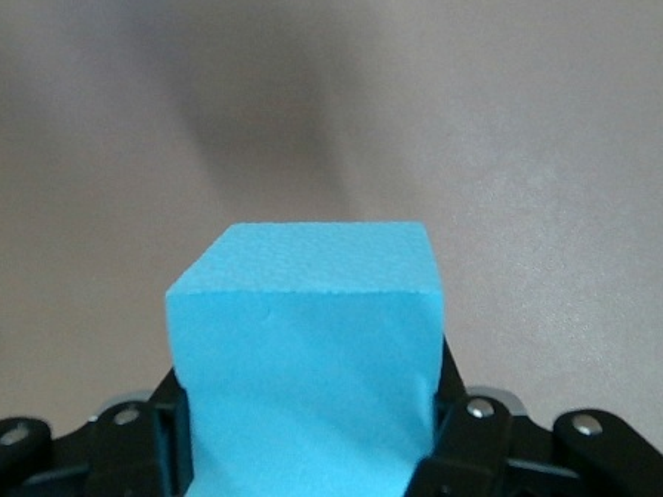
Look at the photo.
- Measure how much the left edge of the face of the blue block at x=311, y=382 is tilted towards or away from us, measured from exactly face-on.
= 8° away
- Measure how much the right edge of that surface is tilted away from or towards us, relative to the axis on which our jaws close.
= 3° towards
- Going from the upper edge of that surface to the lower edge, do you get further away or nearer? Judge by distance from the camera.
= Further away
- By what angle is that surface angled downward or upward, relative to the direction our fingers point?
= 0°
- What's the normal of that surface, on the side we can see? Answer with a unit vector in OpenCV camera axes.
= [-0.09, 0.30, -0.95]
